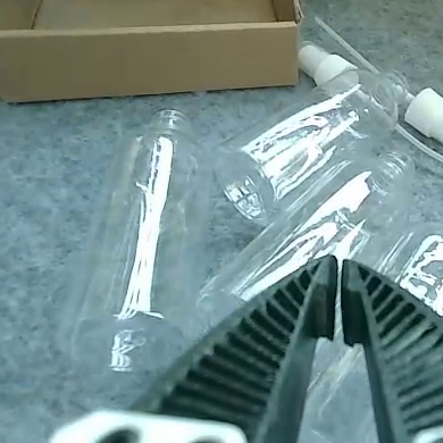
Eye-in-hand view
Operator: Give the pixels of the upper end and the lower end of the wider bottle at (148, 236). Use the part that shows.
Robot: (180, 112) and (113, 374)
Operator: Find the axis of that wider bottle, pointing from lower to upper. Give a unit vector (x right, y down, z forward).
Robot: (0.10, -0.80, 0.59)
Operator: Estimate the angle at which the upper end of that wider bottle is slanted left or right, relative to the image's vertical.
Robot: 14 degrees right
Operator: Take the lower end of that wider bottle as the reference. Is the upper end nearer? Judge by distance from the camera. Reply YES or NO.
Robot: NO
